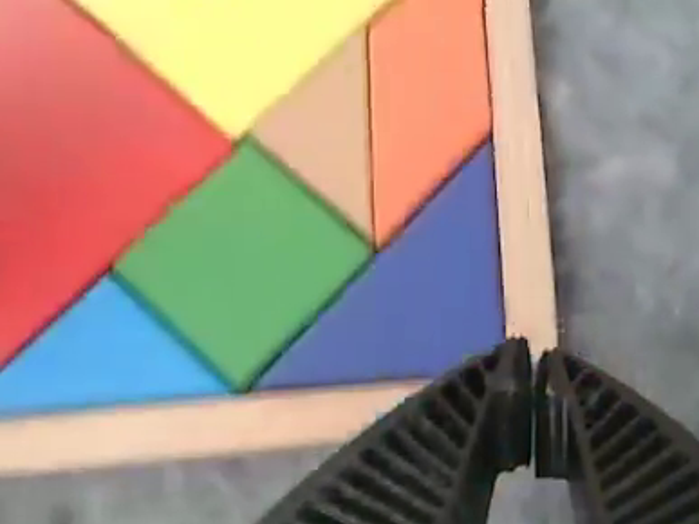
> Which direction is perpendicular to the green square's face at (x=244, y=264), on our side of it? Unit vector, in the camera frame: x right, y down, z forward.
(-0.17, -0.25, -0.95)
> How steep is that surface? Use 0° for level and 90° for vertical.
1°
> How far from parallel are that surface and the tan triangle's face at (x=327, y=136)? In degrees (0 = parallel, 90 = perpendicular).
0°
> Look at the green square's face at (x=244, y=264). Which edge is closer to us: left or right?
The right edge
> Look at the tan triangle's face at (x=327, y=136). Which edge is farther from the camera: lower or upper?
The upper edge
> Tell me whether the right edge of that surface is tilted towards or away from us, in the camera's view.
Towards us
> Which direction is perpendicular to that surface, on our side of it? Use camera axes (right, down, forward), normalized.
(-0.17, -0.24, -0.96)
